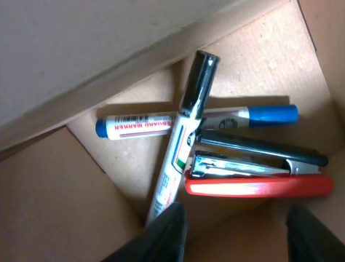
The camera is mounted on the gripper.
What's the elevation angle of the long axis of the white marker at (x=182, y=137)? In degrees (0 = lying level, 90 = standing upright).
4°

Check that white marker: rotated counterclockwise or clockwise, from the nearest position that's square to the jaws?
clockwise

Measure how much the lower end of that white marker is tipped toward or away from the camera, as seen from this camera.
21° away

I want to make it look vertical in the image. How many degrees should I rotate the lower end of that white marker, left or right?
turn it 17° right

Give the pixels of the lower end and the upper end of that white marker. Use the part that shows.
(x=155, y=225) and (x=209, y=53)

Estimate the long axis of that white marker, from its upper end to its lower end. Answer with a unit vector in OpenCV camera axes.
[-0.26, 0.91, 0.31]

